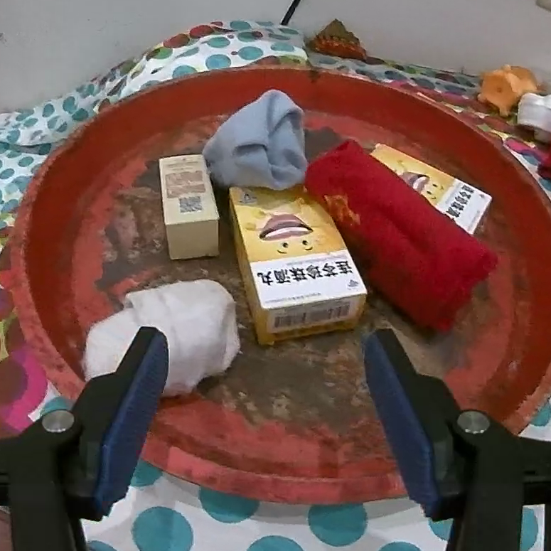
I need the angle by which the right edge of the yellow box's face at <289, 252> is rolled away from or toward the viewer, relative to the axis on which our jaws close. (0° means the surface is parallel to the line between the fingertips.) 2 deg away from the viewer
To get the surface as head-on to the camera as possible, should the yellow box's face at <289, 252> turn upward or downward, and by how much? turn it 43 deg downward
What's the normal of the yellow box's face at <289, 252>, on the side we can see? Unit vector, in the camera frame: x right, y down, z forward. (0.07, -0.64, -0.77)
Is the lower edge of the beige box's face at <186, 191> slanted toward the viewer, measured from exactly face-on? yes
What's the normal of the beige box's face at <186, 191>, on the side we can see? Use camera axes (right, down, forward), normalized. (0.05, -0.63, -0.78)
